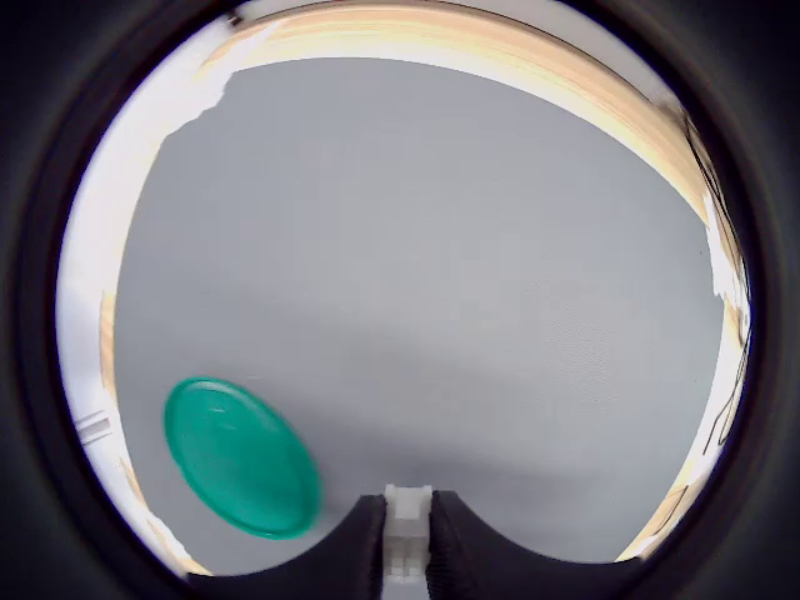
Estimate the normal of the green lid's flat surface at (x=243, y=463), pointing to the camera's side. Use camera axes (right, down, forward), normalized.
[-0.05, -0.03, -1.00]
